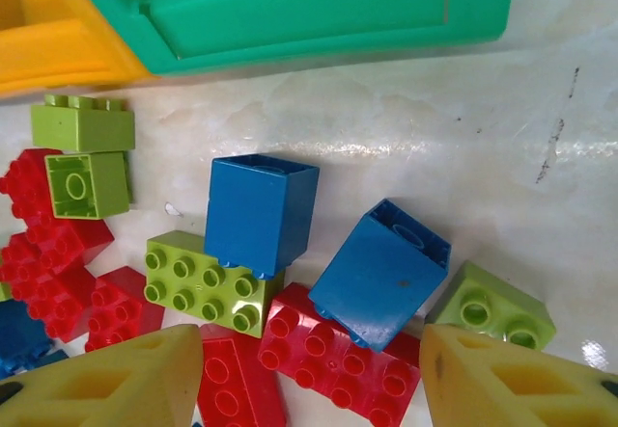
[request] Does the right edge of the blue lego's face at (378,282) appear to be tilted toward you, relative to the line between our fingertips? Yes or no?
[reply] yes
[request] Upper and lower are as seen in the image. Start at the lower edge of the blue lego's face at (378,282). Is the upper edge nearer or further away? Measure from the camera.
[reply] nearer
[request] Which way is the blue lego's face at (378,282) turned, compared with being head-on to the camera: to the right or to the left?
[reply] left
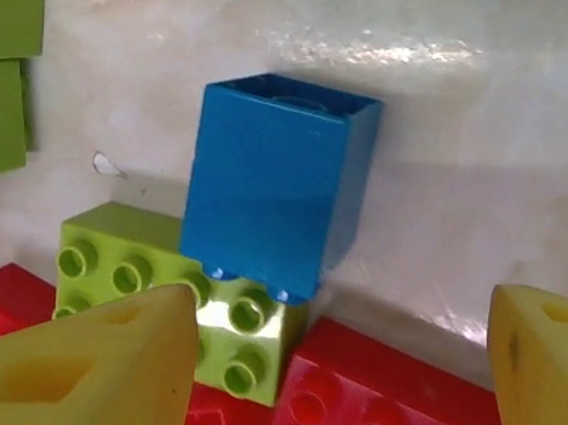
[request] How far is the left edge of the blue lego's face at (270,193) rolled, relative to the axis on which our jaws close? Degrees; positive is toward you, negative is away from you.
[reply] -16
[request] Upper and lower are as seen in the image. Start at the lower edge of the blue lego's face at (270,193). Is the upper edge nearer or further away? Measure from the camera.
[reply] nearer
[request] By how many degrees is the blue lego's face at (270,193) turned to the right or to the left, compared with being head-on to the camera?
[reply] 23° left
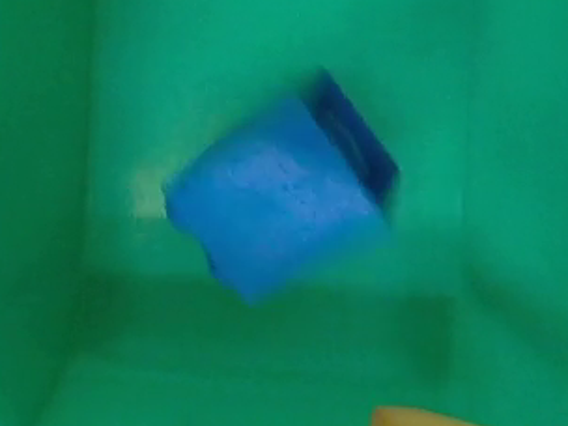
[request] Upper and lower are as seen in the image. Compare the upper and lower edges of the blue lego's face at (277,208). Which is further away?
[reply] lower
